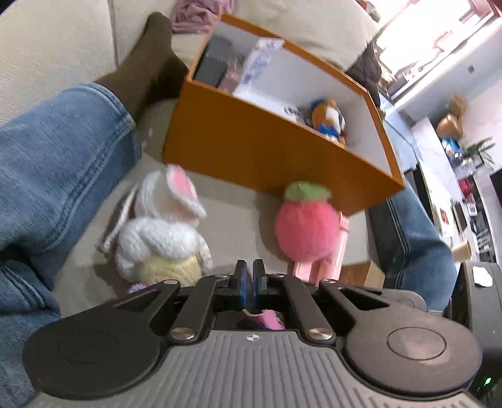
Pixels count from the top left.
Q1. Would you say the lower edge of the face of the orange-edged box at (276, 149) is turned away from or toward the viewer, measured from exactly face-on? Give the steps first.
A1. Normal (right, down, forward): [-0.04, 0.89, -0.46]
Result: away from the viewer

